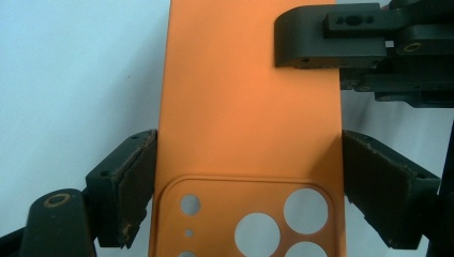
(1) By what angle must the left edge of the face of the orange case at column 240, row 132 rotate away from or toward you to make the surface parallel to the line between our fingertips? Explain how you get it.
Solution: Normal (right, down, forward): x=-0.03, y=-0.11, z=-0.99
Line between the fingertips: x=1.00, y=0.00, z=0.00
Result: Turn it 2° toward me
